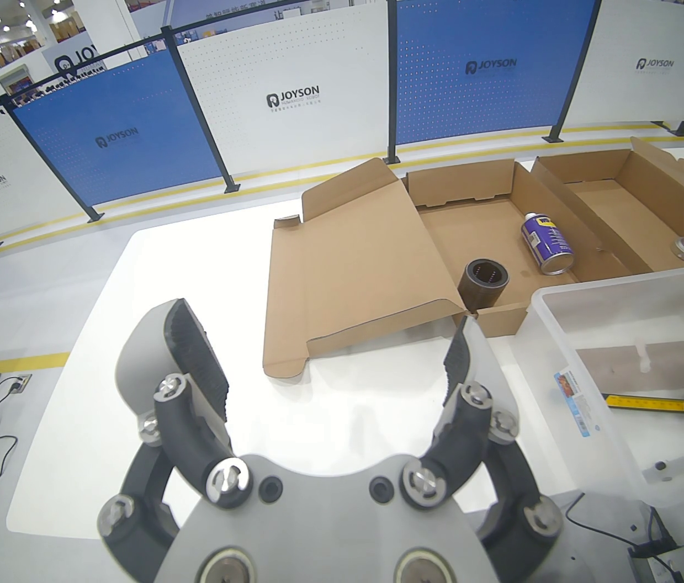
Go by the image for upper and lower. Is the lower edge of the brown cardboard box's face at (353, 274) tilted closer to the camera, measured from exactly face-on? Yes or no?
Yes
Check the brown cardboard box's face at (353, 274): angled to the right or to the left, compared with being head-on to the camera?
Left
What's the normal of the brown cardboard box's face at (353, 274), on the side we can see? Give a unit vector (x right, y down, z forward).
[-0.34, -0.58, -0.74]
